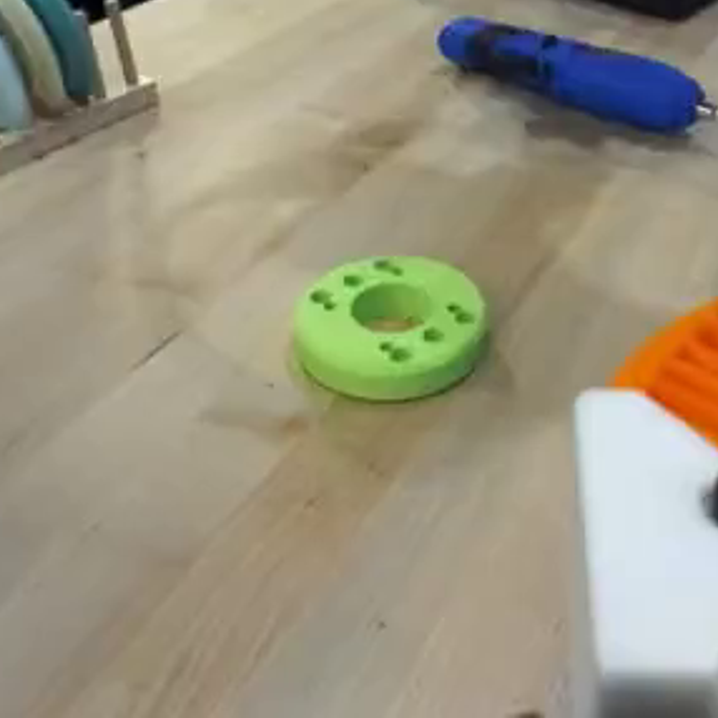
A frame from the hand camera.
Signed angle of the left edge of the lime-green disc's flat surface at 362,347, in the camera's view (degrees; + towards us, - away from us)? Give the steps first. Normal (right, down, forward): x=-0.08, y=-0.75, z=-0.65
Result: -7
